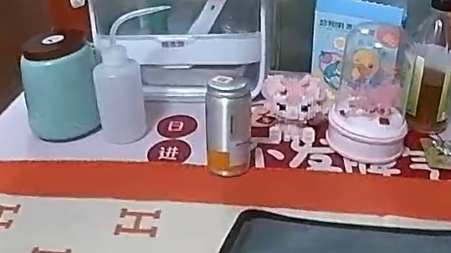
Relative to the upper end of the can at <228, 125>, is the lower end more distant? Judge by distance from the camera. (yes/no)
Yes.
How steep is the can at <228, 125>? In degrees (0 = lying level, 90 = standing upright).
84°.
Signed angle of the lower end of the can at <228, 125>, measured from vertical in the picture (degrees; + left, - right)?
-1
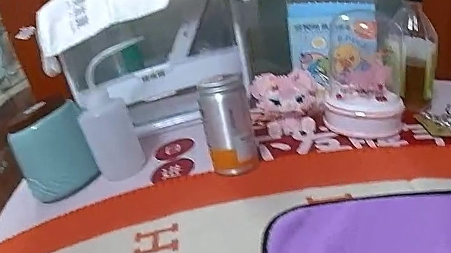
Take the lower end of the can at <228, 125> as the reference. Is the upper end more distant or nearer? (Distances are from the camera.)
Nearer.
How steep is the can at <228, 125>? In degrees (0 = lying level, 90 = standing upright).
82°.
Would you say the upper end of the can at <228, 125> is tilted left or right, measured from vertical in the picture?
Left.
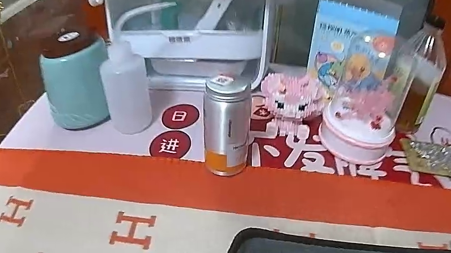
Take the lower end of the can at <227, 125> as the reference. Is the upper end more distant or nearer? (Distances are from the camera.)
Nearer.
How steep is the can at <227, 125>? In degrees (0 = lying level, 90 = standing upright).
82°.
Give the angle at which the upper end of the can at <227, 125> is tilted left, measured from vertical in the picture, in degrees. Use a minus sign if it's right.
-2
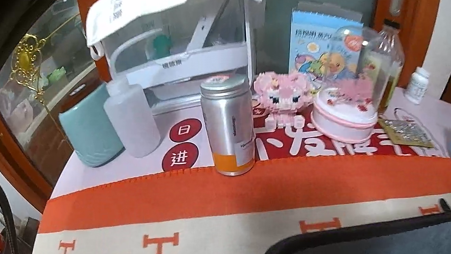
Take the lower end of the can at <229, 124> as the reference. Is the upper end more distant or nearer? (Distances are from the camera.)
Nearer.
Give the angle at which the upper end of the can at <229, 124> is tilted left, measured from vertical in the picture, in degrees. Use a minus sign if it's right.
5
